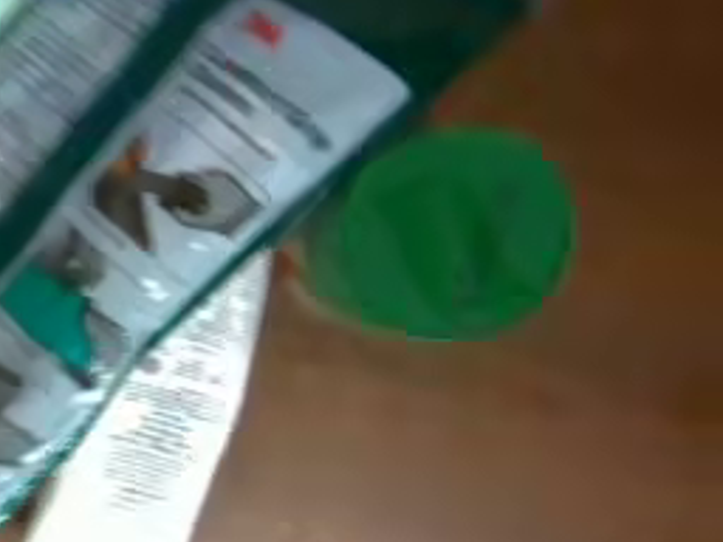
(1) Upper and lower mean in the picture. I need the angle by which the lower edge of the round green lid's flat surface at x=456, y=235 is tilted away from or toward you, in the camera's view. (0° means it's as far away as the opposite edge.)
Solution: 5 degrees away
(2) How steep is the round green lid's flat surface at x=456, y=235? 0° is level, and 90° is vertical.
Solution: 3 degrees
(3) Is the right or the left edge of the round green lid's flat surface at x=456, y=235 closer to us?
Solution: left
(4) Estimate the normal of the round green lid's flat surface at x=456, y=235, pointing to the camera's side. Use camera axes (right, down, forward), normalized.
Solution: x=0.35, y=0.10, z=-0.93
